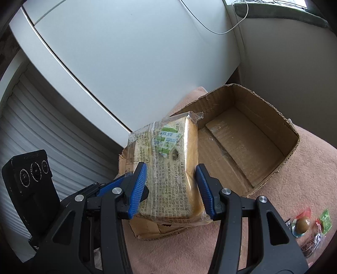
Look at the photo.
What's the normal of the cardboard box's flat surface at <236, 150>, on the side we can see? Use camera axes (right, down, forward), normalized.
x=-0.44, y=-0.52, z=-0.73

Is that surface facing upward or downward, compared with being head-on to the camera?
Upward

